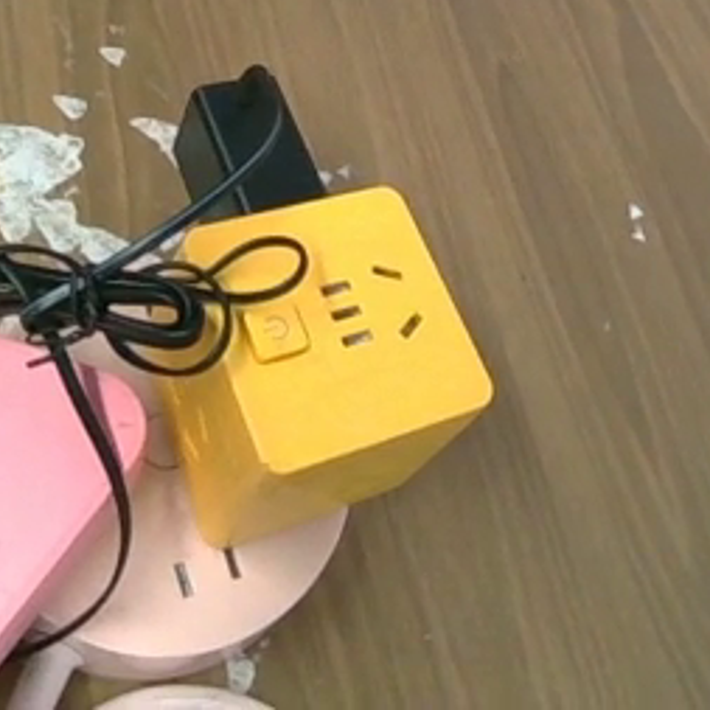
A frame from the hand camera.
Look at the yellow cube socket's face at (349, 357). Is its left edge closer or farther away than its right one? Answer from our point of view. closer
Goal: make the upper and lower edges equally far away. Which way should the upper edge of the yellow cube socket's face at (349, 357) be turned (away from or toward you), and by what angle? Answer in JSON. {"turn": "toward", "degrees": 24}
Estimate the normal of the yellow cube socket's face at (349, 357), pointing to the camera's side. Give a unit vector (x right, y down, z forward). x=0.33, y=-0.39, z=-0.86
